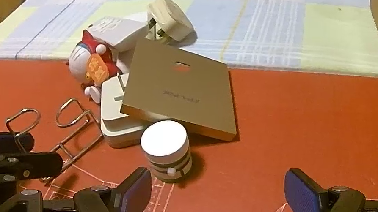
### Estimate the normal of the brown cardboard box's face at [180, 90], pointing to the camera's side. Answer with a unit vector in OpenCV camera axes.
x=0.32, y=-0.66, z=-0.68

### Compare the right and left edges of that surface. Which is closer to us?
Left.

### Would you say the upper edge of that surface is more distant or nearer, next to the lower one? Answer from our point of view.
More distant.

